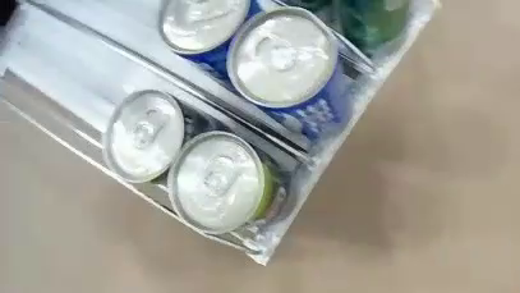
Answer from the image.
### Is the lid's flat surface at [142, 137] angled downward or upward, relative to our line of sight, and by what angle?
Upward by 7°.

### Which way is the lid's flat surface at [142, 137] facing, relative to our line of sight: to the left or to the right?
To the left.

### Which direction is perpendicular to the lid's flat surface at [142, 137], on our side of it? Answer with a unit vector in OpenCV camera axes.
(-0.26, -0.10, -0.96)

